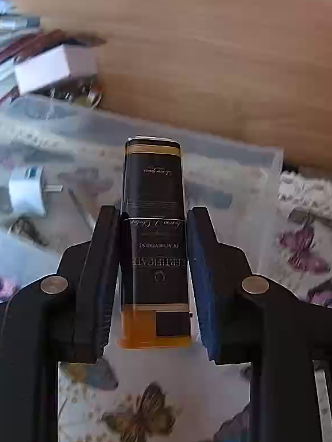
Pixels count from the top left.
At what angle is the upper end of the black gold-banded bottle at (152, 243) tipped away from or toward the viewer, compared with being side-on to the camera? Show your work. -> Ends: upper (153, 136); lower (151, 348)
Axis, lower to upper (right, down, forward): x=-0.01, y=-0.92, z=0.39
Result: Away by 21°.
